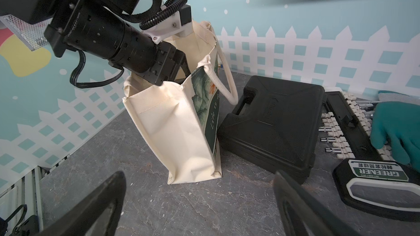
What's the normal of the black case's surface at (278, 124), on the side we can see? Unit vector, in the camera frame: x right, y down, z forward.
[-0.22, -0.64, -0.74]
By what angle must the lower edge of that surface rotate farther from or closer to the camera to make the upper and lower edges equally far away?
turn it farther from the camera by 38 deg
